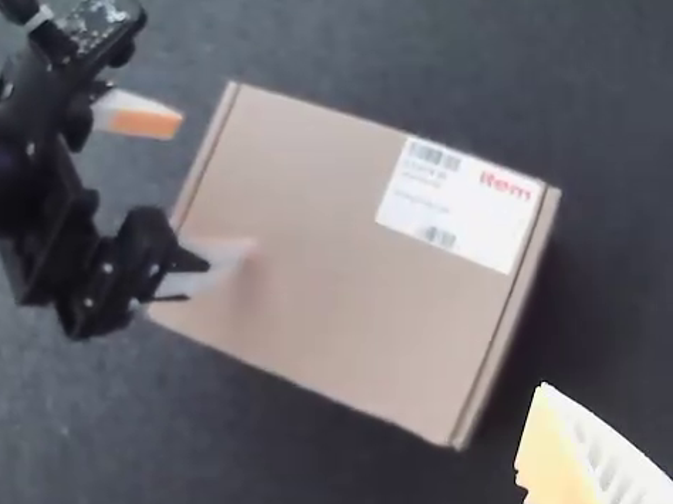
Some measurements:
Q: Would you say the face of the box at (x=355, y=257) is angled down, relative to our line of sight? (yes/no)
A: No.
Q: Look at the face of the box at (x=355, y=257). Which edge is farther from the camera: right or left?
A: Left.
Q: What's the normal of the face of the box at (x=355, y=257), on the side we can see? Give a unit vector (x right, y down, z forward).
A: (-0.27, -0.18, -0.95)
